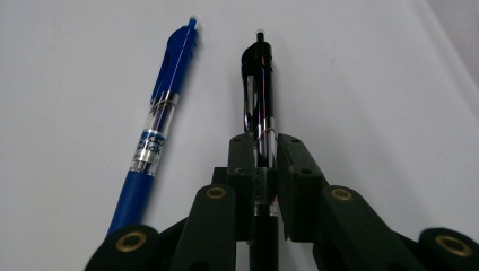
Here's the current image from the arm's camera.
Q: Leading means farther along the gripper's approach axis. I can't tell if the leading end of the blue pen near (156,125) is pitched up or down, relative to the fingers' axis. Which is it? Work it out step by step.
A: Ends: upper (189,16); lower (122,238)
Axis, lower to upper (right, down, forward): [0.16, -0.92, 0.35]
Fingers: [-0.01, -0.31, 0.95]
Result: up
